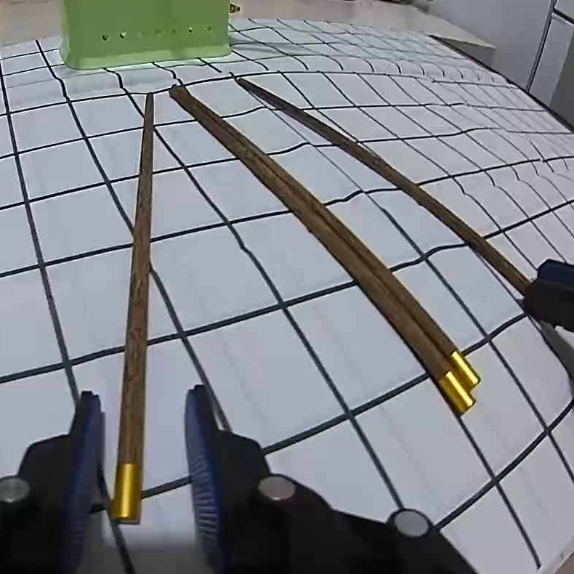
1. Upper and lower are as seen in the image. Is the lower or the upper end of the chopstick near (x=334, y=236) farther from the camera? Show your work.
Ends: upper (x=171, y=89); lower (x=474, y=403)
Axis, lower to upper (right, down, forward): (-0.56, -0.68, 0.48)
Result: Upper
